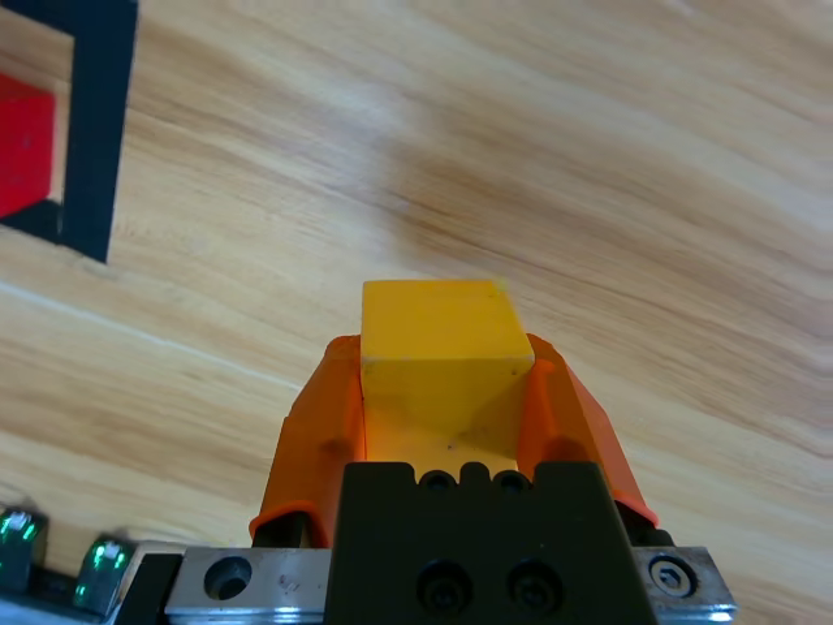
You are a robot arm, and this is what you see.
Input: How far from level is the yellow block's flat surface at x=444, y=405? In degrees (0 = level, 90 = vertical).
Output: 5°
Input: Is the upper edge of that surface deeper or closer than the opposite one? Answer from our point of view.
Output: closer
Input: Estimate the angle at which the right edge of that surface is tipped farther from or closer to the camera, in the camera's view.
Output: 5° farther
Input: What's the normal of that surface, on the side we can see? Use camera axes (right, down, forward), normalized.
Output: (0.02, 0.53, -0.85)
